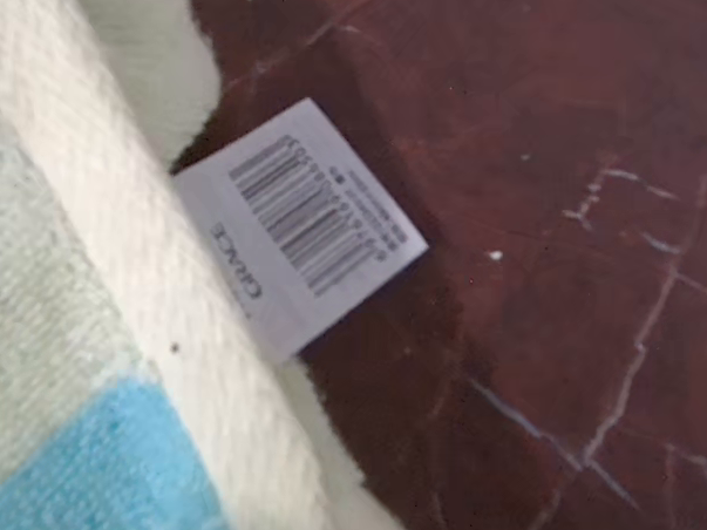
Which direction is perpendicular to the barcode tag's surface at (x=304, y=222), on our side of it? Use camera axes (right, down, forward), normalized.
(0.09, -0.08, -0.99)

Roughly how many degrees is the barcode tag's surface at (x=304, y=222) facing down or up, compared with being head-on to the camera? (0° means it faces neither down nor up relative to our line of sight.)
Up by 7 degrees.

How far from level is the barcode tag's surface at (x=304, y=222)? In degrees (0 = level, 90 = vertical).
5 degrees.

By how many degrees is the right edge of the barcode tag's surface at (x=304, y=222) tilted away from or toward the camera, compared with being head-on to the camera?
Away from the camera by 2 degrees.

